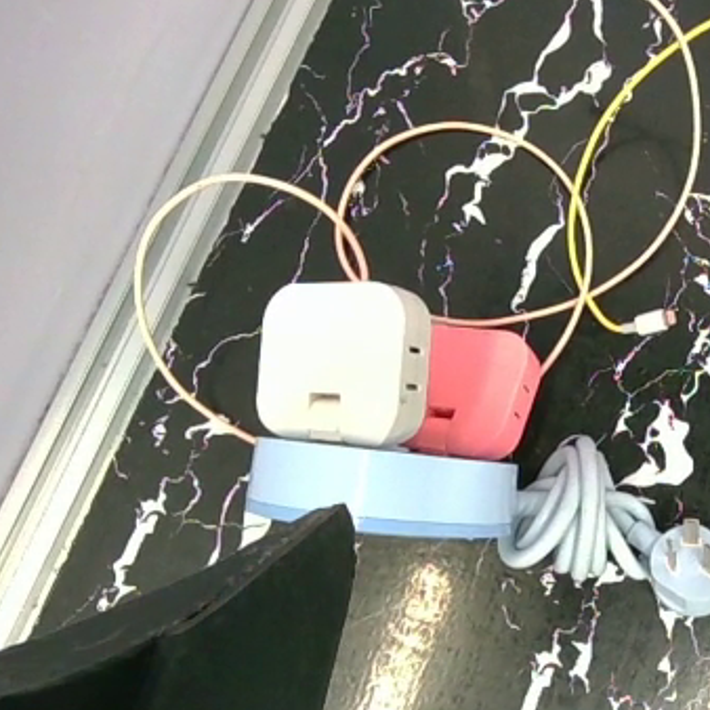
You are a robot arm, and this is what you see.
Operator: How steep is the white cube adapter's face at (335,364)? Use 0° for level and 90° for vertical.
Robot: 25°
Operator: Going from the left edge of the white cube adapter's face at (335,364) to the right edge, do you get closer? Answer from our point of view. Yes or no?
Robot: yes
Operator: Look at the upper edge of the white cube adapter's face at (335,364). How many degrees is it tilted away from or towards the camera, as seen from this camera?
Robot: 4° away
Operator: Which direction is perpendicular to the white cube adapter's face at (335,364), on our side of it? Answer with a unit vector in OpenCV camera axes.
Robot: (-0.60, -0.07, -0.79)
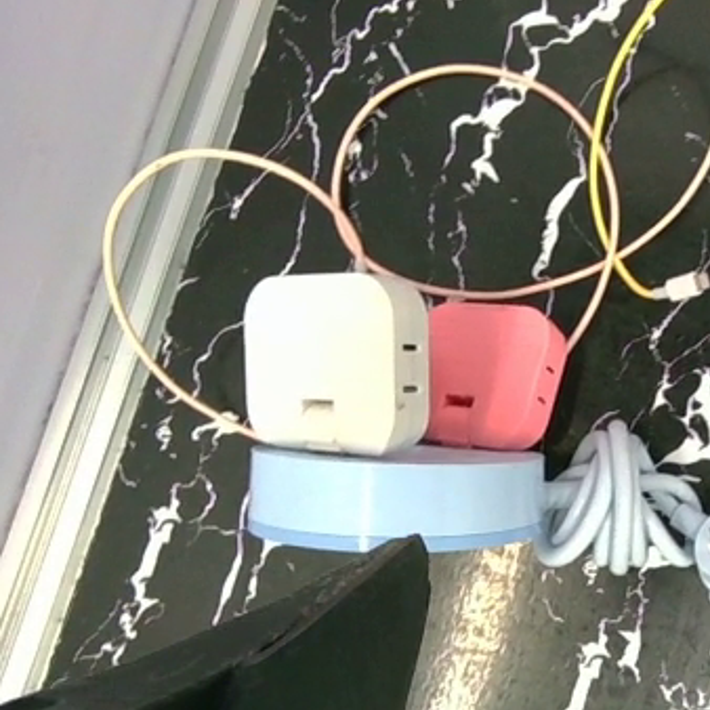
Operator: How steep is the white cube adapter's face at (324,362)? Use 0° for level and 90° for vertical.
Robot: 25°
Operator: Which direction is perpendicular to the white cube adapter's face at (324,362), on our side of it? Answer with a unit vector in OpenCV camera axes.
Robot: (-0.66, 0.04, -0.75)
